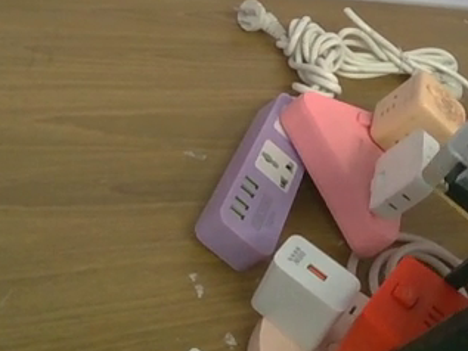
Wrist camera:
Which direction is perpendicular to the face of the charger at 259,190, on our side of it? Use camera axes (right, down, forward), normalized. (0.52, -0.48, -0.70)
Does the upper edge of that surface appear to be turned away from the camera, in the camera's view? Yes
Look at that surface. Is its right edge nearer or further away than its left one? Further away
